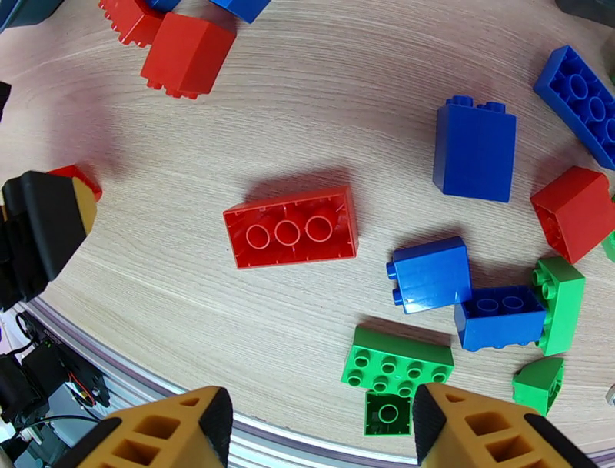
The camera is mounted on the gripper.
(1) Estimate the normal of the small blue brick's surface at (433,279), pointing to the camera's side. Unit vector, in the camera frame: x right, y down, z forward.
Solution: x=-0.24, y=0.28, z=-0.93
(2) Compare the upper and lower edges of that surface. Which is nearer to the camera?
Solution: Upper.
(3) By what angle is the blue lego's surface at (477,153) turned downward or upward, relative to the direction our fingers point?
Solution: Up by 8 degrees.
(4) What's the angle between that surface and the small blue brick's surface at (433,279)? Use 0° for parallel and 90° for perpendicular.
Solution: 1 degree.
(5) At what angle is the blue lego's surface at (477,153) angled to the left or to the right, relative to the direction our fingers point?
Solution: Left by 12 degrees.
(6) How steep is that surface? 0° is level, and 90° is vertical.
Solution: 0 degrees.
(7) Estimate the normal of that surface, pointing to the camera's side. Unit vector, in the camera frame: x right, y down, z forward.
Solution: x=-0.24, y=0.30, z=-0.92
